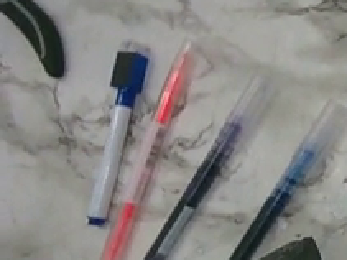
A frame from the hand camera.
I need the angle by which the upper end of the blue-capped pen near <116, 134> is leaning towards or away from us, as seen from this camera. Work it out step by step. Ends: upper <137, 45>; lower <95, 225>
Axis, lower to upper (right, down, forward): (0.20, -0.97, 0.10)
Result: away by 5°
